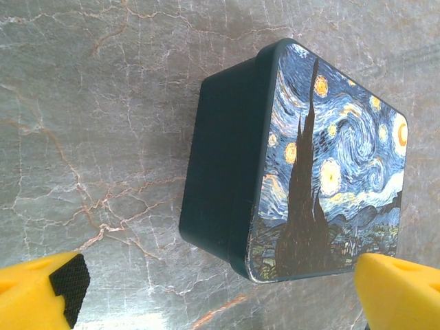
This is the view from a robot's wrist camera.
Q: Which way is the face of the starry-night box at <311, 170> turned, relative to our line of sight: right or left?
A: right
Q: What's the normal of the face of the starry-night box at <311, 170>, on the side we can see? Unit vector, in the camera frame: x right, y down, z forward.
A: (0.59, 0.03, -0.81)
